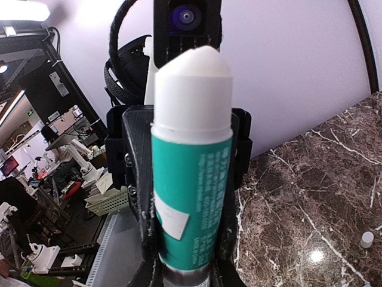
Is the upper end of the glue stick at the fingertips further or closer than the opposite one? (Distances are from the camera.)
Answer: Closer
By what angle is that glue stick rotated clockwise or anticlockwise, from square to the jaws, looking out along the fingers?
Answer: 2 degrees clockwise
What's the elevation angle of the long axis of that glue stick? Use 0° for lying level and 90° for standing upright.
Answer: 58 degrees
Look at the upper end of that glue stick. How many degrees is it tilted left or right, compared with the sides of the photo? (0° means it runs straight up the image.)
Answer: 2 degrees right
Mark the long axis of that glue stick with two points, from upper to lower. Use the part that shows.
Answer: (194, 45) and (184, 286)
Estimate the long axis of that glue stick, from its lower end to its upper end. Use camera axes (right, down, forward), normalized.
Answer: (0.04, -0.94, -0.33)
